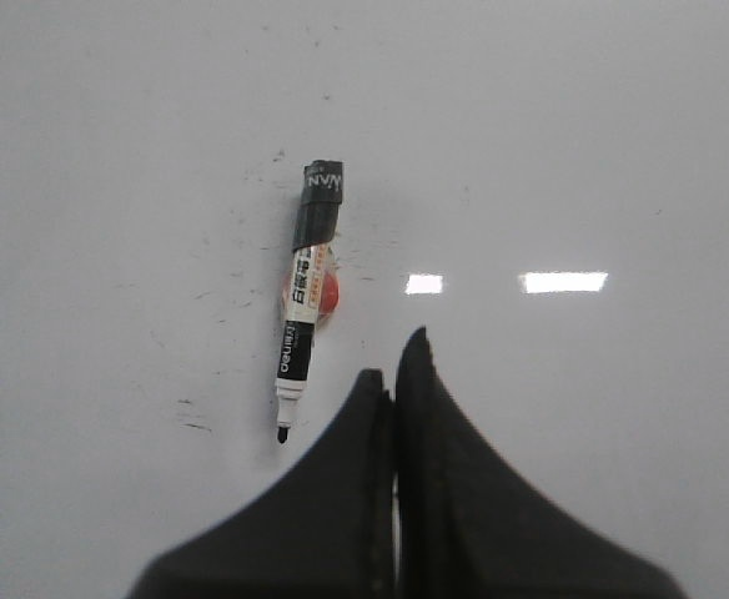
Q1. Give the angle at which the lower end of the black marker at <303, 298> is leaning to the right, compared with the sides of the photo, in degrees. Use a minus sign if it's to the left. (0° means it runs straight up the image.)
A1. -10

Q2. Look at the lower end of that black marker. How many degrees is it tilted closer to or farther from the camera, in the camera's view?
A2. Farther by 1°

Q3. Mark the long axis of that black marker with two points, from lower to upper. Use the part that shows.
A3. <279, 442> and <326, 159>

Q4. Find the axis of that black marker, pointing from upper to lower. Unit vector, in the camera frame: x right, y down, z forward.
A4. [-0.16, 0.99, 0.00]

